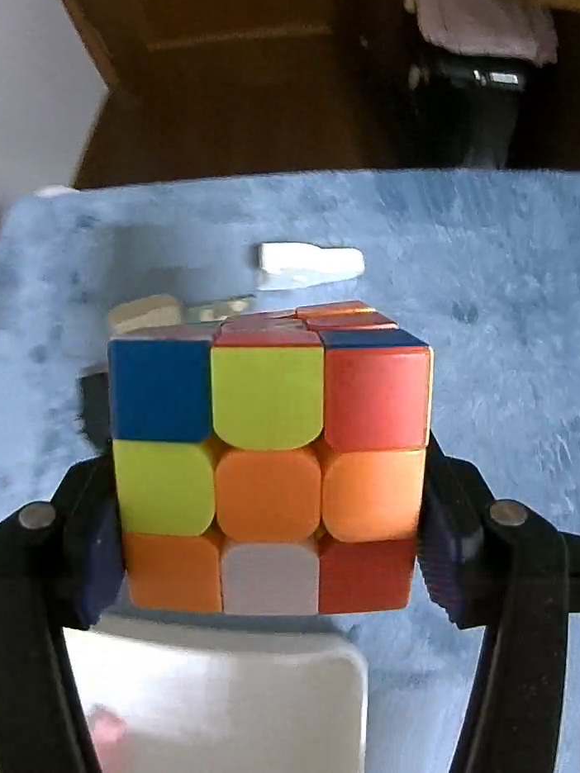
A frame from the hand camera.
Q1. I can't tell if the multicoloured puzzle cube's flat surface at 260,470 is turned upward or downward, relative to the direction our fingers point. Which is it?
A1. Up

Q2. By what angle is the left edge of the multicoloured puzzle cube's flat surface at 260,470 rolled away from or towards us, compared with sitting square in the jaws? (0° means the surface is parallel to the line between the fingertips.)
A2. 2° away

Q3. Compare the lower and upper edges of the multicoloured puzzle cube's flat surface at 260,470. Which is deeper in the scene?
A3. Lower

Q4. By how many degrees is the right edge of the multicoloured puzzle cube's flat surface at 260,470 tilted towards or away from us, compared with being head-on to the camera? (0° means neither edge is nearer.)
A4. 4° towards

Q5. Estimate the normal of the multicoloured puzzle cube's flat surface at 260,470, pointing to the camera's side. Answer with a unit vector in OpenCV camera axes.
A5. x=-0.01, y=0.24, z=-0.97

